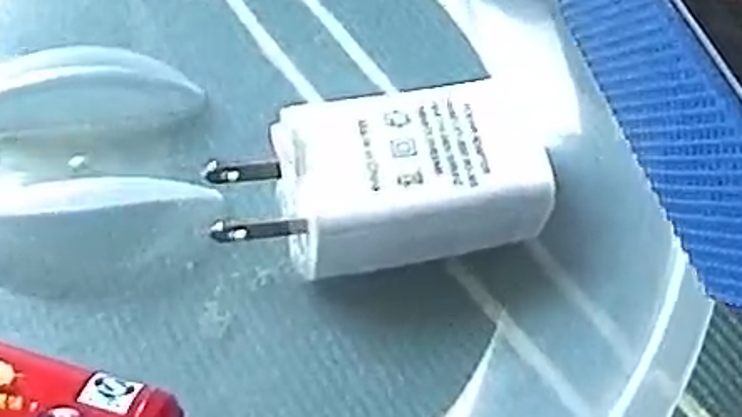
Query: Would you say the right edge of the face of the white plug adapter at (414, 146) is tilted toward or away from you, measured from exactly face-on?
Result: away
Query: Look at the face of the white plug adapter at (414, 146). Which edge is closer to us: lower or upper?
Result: lower
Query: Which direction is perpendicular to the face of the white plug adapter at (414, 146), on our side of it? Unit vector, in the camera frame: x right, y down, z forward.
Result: x=0.10, y=-0.49, z=-0.87
